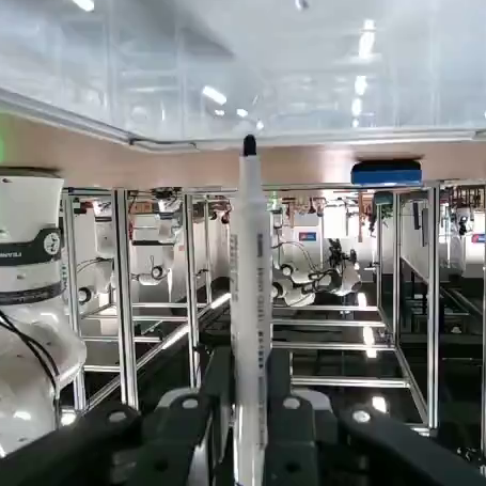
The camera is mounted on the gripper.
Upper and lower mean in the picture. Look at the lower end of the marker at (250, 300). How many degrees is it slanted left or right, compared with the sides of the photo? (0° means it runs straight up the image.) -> right by 1°
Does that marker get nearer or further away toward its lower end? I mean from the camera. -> further away
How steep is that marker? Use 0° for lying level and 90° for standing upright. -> 87°
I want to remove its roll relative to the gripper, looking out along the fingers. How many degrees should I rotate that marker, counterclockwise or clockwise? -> 0°
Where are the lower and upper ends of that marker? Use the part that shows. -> (252, 485) and (248, 135)
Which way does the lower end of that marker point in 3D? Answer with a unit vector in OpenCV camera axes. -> [0.01, 0.99, 0.12]
